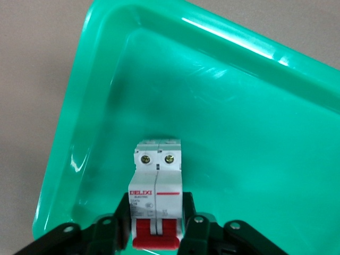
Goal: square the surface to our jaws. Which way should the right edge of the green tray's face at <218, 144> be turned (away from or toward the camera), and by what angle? Turn it 4 degrees away from the camera
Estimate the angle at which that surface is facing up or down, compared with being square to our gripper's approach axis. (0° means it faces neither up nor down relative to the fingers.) 9 degrees down
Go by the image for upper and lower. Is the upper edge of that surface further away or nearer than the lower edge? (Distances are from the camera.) Nearer
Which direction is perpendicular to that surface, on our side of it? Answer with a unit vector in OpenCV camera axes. [-0.07, 0.27, -0.96]
